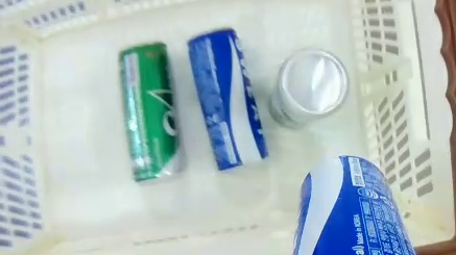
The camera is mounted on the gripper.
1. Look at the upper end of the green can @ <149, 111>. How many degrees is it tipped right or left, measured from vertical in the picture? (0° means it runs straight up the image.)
Left by 7°.
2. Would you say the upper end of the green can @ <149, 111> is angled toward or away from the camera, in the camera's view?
Away from the camera.
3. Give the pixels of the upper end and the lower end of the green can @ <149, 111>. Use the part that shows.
<143, 44> and <159, 178>
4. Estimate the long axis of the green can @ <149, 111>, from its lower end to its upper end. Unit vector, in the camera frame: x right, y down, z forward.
[-0.15, -0.98, 0.09]
